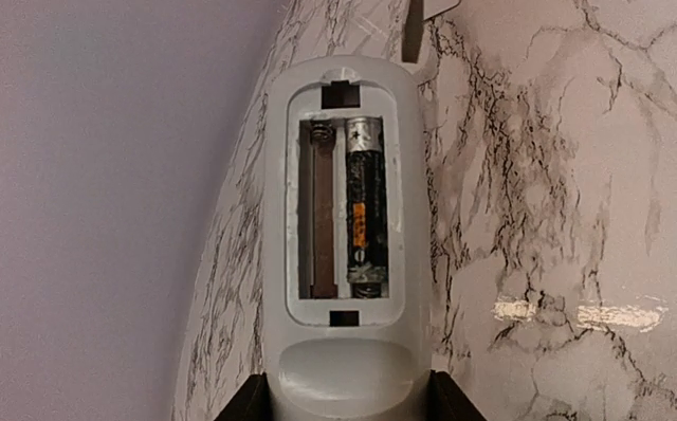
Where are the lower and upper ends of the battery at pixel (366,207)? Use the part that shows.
(368,297) and (363,117)
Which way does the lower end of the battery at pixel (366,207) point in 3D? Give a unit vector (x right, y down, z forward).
x=0.02, y=0.99, z=-0.16
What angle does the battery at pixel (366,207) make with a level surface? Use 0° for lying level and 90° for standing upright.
13°
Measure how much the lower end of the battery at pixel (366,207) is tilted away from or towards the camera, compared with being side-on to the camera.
10° towards
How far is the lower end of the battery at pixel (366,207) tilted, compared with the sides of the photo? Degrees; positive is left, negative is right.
-2
